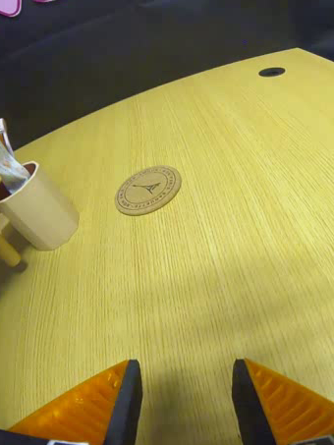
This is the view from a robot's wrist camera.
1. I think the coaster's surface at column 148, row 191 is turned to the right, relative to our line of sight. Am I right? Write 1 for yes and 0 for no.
0
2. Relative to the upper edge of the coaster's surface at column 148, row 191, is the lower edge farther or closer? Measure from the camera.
Closer
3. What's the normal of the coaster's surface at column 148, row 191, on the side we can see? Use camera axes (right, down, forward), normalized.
x=-0.38, y=-0.62, z=-0.69
